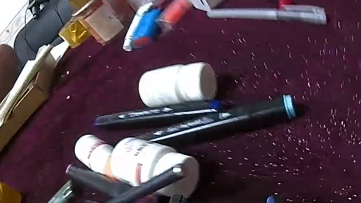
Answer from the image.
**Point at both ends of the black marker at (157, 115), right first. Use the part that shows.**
(222, 107) and (94, 124)

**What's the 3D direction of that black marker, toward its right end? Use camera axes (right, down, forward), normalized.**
[0.81, -0.12, -0.58]

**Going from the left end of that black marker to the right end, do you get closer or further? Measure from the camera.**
Closer

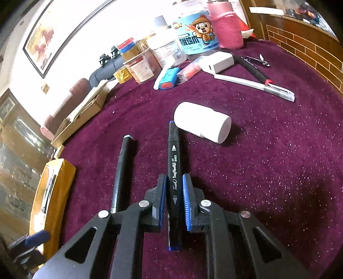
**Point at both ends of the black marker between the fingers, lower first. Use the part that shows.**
(176, 250) and (173, 121)

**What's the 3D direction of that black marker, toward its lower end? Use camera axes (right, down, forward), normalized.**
[0.01, 0.78, -0.63]

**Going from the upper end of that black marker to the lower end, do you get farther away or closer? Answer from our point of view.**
Closer

